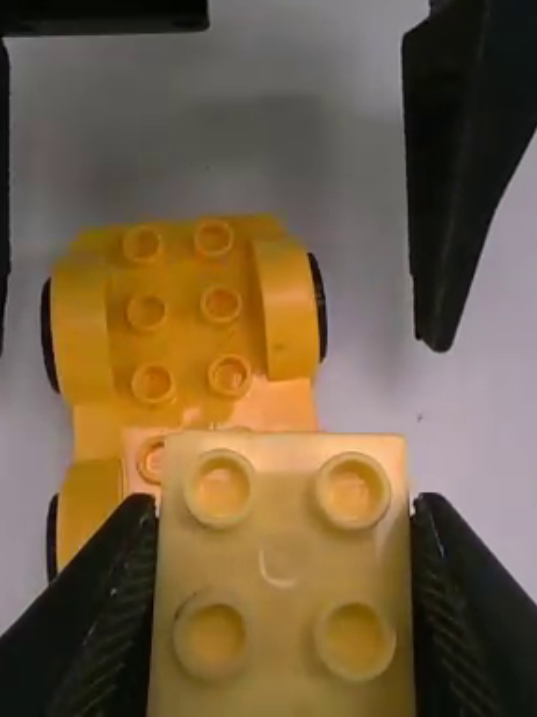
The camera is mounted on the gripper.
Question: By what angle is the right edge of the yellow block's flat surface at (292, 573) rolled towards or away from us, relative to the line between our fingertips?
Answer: away by 1°

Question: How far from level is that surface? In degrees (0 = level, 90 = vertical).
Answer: 4°

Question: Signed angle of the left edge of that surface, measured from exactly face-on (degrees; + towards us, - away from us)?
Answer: 2

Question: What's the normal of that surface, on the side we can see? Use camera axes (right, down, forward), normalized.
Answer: (0.01, -0.27, -0.96)

